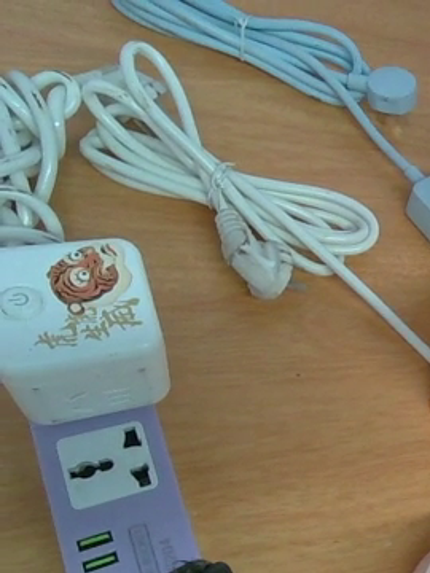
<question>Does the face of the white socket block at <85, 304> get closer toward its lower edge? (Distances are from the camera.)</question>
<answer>Yes</answer>
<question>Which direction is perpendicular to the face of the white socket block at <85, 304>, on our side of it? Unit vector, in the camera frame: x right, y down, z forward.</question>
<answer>[0.03, -0.52, -0.85]</answer>
